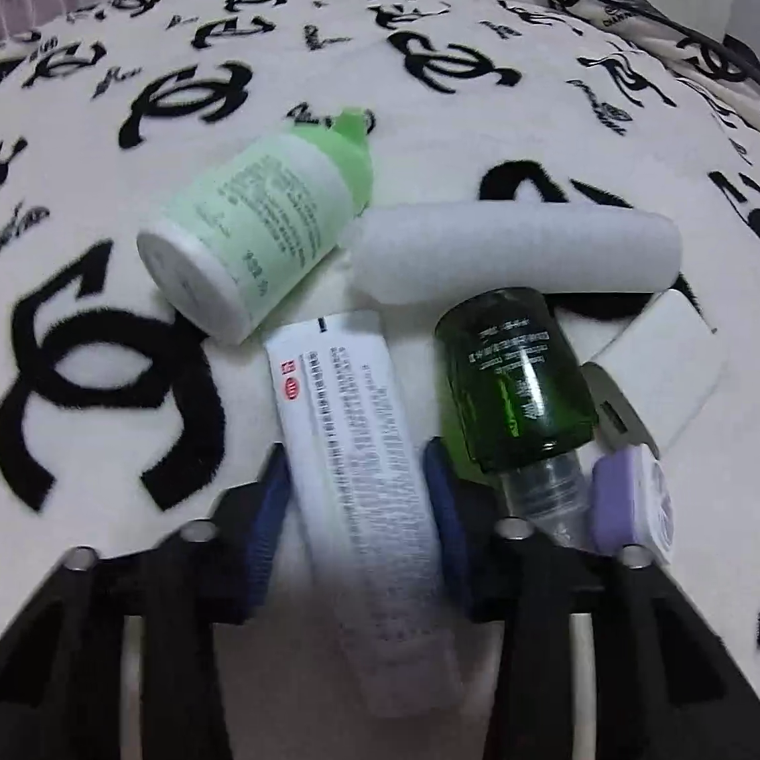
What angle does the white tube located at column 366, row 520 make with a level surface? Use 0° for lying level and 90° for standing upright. 2 degrees
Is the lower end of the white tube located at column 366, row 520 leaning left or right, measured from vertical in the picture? right
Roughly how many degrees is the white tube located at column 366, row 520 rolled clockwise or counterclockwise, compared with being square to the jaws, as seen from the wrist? 18 degrees counterclockwise
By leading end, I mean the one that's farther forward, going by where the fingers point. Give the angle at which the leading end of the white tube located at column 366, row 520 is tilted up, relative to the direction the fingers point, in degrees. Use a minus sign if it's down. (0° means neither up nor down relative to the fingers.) 47
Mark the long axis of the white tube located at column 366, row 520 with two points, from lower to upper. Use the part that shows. column 416, row 715 and column 319, row 317
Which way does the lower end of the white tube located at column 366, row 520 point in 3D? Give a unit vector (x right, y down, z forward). (0.25, 0.89, -0.39)
